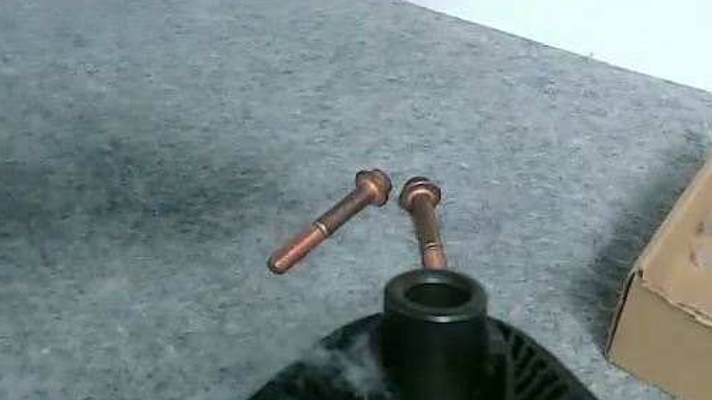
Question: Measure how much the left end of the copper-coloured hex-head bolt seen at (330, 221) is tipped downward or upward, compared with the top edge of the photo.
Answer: 38° downward

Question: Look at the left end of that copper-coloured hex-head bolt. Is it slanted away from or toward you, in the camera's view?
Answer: toward me

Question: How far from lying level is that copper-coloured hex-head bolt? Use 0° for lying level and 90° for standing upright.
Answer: 5°

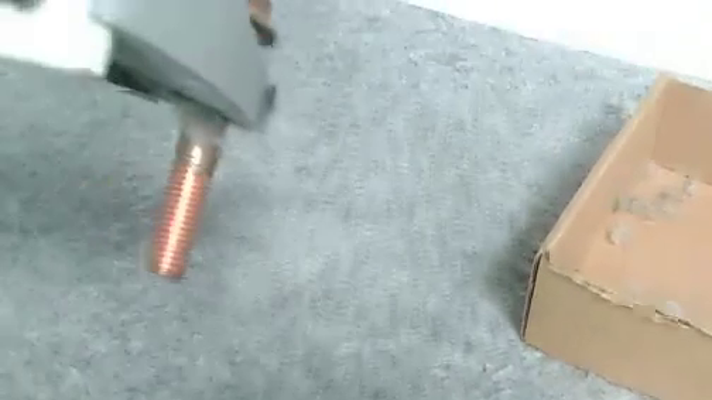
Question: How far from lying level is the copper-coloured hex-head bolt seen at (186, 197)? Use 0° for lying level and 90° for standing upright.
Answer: 43°

